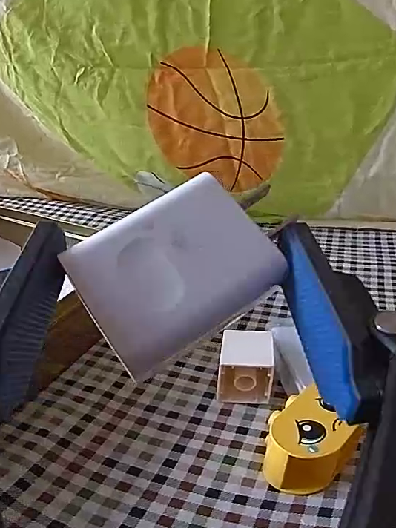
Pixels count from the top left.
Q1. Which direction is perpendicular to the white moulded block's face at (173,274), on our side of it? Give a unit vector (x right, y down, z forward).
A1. x=0.07, y=-0.36, z=-0.93

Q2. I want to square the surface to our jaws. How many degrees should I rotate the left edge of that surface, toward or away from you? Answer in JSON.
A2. {"turn": "away", "degrees": 1}

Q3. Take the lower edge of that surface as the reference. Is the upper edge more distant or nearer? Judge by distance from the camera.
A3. More distant

